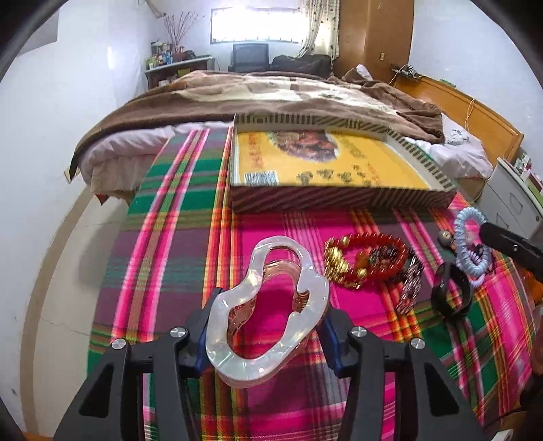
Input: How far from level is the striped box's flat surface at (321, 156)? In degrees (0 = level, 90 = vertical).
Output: 0 deg
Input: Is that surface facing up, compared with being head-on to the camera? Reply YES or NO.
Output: YES
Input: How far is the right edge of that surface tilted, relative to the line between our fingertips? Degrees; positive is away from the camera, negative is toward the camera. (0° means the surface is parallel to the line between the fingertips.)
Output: 1
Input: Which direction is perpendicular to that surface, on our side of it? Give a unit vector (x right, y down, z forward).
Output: (0.04, -0.70, -0.72)
